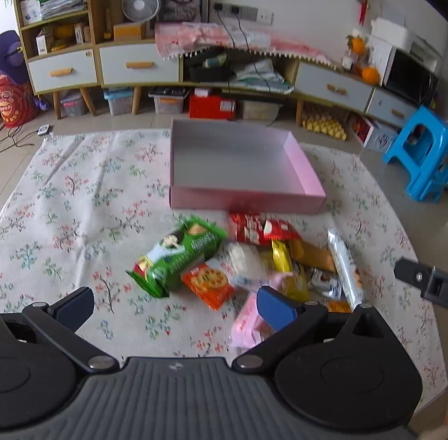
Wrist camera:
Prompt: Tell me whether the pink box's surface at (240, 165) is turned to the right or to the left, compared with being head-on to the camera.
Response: to the right

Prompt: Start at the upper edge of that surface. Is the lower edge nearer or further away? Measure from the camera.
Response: nearer

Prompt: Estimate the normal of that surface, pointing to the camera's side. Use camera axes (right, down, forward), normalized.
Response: (0.18, -0.61, -0.77)

